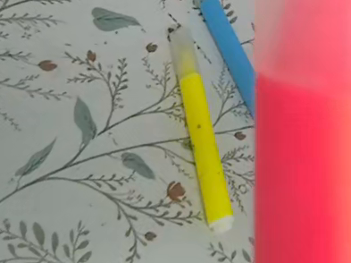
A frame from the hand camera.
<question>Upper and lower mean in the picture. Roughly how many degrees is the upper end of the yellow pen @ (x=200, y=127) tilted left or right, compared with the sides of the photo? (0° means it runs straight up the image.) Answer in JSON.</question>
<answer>{"direction": "left", "degrees": 13}</answer>
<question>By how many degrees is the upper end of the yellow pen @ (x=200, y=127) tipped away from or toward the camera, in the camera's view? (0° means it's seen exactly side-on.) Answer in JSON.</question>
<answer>{"direction": "away", "degrees": 27}</answer>
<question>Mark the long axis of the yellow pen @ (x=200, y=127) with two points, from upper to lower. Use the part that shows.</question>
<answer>(x=177, y=25) and (x=223, y=232)</answer>
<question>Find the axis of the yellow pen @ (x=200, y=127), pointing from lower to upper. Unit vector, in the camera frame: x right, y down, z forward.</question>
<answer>[-0.20, -0.87, 0.44]</answer>
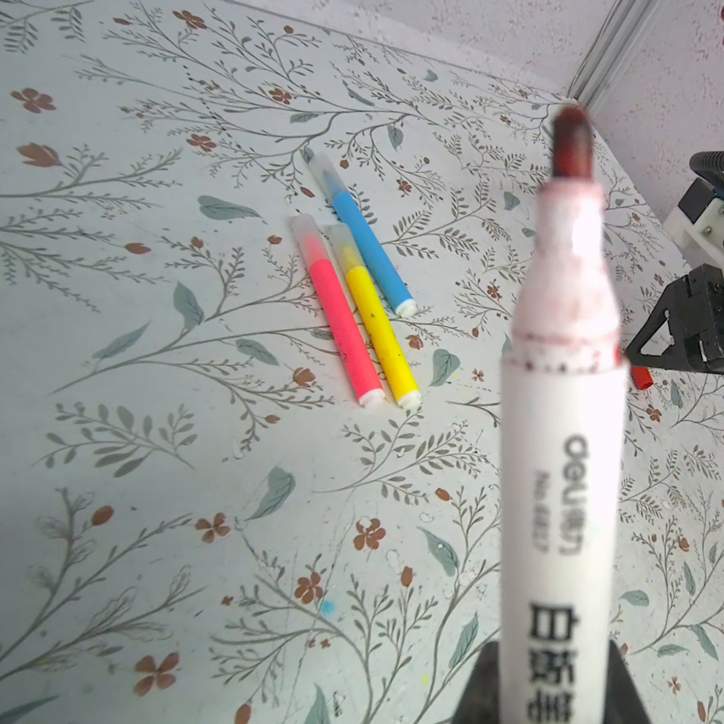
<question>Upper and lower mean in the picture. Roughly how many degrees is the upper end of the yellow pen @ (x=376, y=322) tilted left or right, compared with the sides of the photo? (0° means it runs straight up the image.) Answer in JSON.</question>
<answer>{"direction": "left", "degrees": 22}</answer>
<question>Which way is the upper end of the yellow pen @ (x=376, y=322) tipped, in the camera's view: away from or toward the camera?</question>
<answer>Away</answer>
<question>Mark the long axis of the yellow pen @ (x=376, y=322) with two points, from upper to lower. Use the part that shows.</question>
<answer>(x=336, y=224) and (x=412, y=409)</answer>
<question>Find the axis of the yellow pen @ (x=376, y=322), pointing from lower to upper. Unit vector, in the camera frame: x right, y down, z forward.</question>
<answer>[-0.31, -0.82, 0.48]</answer>
